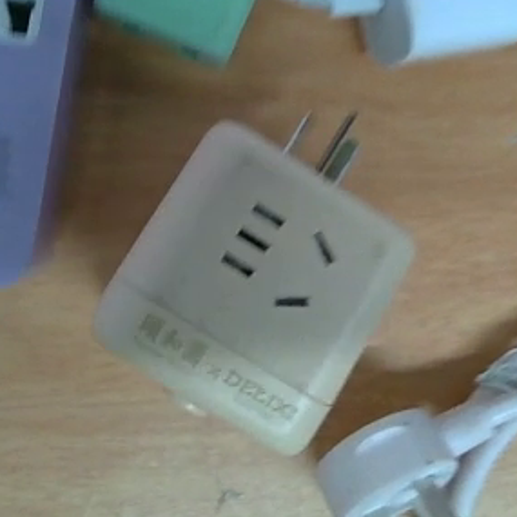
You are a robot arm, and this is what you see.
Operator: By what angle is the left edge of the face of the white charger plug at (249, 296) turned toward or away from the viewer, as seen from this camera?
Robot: Toward the viewer by 7°.
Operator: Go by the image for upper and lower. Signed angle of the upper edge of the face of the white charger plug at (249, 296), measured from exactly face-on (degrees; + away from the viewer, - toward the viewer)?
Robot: -5
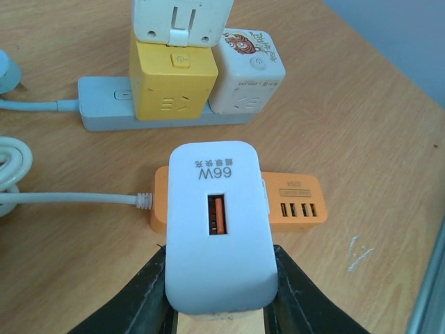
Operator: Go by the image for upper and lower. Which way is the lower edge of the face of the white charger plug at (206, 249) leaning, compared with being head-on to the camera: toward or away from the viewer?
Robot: Toward the viewer.
